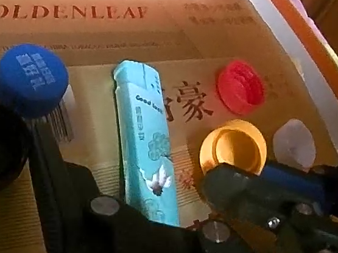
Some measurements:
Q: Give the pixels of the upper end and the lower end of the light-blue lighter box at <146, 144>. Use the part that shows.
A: <129, 59> and <156, 230>
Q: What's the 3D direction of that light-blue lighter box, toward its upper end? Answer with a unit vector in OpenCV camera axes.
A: x=-0.21, y=-0.90, z=0.39
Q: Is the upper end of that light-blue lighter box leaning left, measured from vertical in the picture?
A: Yep
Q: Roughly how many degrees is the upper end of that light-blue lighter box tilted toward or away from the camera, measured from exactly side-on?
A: Away by 22°
